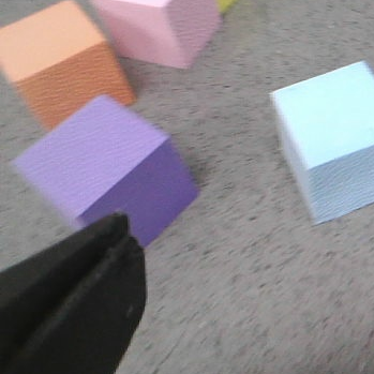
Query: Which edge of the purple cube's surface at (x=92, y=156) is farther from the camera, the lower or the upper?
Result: upper
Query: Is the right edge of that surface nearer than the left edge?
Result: yes
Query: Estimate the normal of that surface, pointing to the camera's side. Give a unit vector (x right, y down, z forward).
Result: x=-0.29, y=-0.54, z=-0.79
